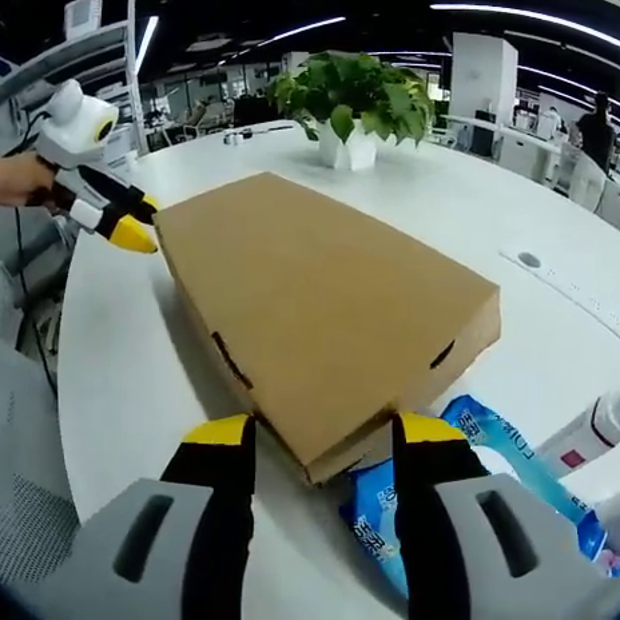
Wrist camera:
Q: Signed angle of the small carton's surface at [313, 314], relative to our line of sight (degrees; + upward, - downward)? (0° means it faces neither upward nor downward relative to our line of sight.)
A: 43
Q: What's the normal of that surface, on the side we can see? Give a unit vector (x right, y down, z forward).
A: [-0.09, -0.70, -0.71]
